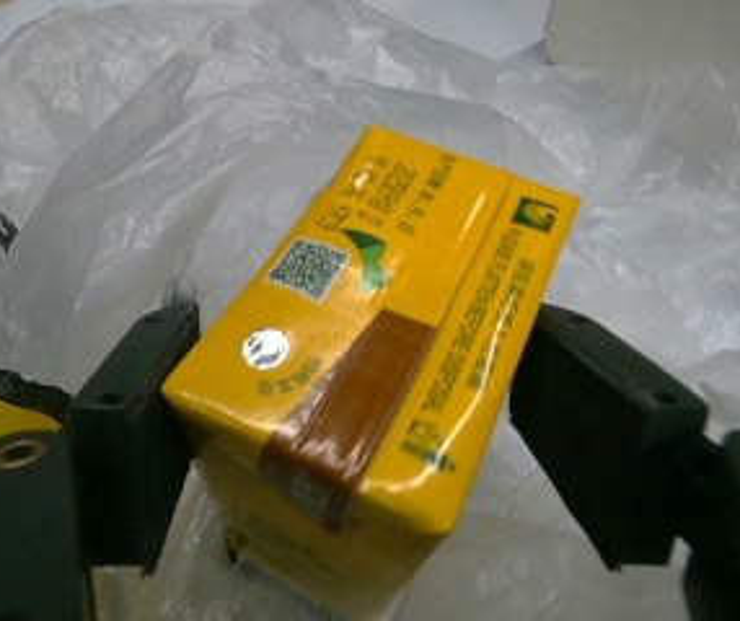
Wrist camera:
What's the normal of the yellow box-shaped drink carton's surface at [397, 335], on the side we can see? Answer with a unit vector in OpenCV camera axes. x=0.11, y=-0.55, z=-0.83
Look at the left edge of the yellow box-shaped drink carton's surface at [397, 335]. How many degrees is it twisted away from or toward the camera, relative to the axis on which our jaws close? 0°
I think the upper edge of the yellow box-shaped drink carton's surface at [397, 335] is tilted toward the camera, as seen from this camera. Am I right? no
